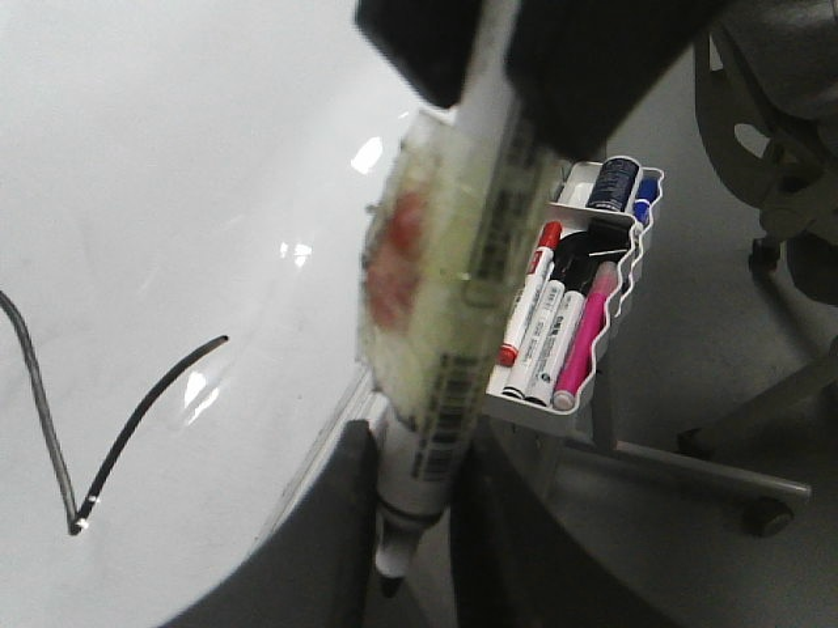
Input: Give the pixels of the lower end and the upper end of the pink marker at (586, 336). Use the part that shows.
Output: (560, 410) and (612, 261)
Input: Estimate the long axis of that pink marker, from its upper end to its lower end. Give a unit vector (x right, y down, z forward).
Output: x=-0.41, y=0.71, z=-0.58
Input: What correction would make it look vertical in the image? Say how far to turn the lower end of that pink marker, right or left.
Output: turn it 19° right
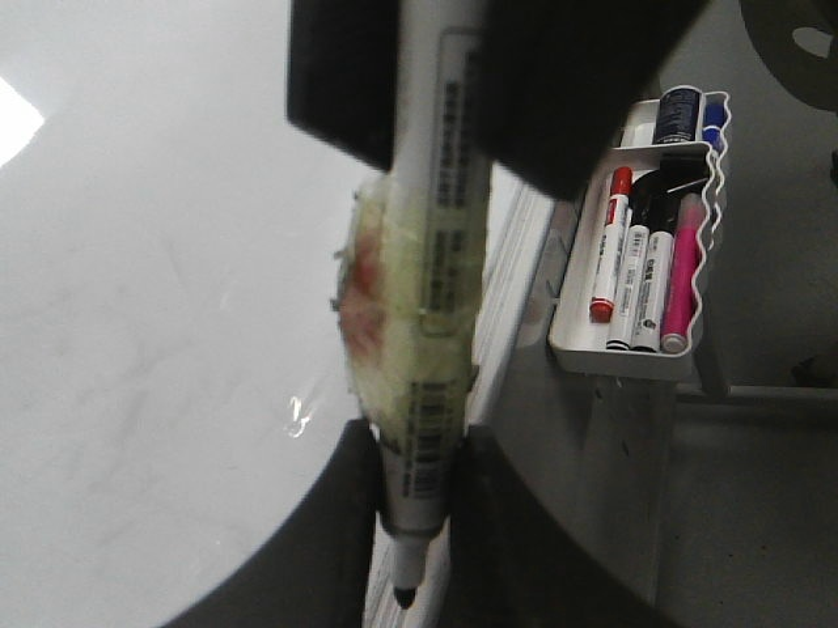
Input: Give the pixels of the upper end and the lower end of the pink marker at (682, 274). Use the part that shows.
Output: (694, 194) and (672, 353)
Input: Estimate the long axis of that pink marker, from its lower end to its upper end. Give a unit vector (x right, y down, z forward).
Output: x=0.33, y=-0.79, z=0.52
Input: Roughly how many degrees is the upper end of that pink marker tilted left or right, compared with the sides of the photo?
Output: 8° right
